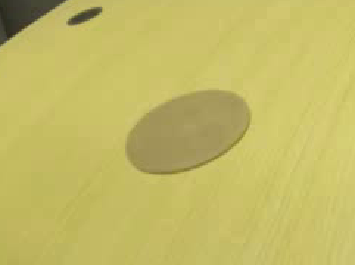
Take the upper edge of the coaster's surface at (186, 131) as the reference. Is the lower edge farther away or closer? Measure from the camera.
Closer
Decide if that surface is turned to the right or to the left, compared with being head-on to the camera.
To the left
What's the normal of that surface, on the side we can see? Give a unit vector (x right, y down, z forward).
x=-0.33, y=-0.77, z=-0.55
